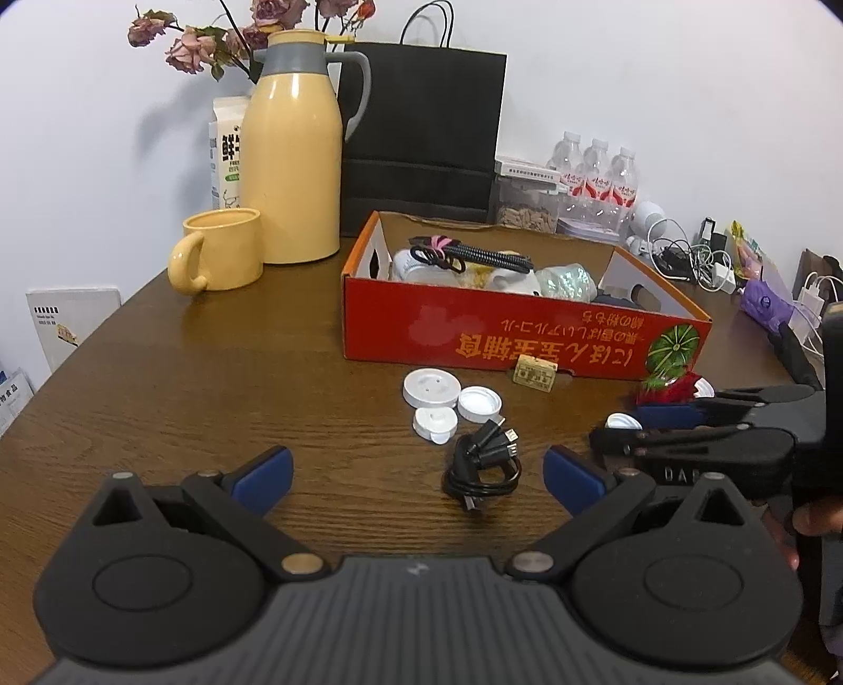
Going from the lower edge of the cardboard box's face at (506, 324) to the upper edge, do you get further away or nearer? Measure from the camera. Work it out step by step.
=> Normal (right, down, forward): [0.00, 0.55, -0.83]
Result: Nearer
